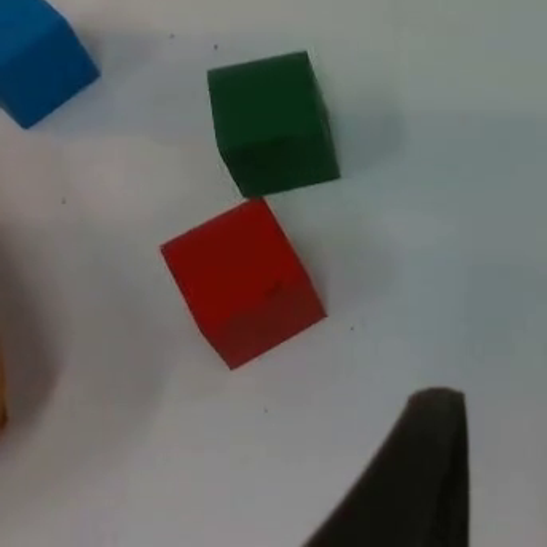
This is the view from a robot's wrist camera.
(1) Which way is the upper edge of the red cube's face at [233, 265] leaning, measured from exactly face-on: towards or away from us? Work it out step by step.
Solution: Normal (right, down, forward): (-0.23, -0.43, -0.88)
Result: Away from us.
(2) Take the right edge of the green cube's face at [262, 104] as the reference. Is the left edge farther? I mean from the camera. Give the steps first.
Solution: Normal (right, down, forward): (-0.22, -0.44, -0.87)
Result: Yes.
